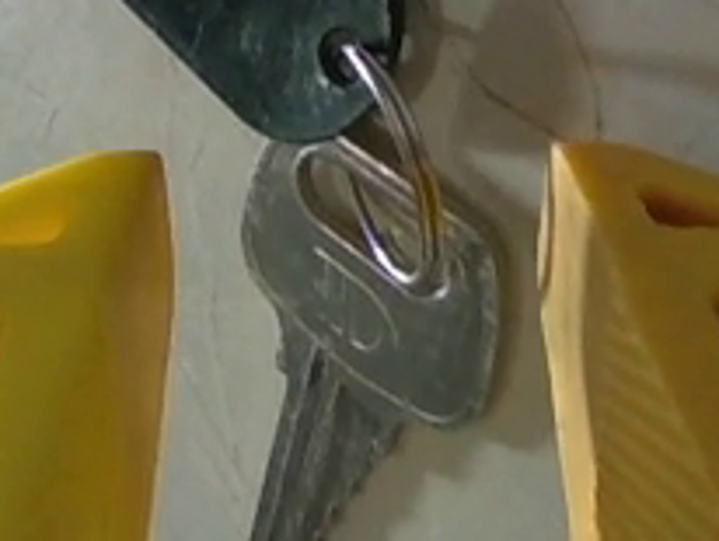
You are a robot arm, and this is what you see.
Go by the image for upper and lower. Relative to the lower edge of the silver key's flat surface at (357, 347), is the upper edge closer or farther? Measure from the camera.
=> Closer.
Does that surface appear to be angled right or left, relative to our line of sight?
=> Left.
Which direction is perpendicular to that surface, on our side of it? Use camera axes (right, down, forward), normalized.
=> [-0.64, 0.43, -0.64]
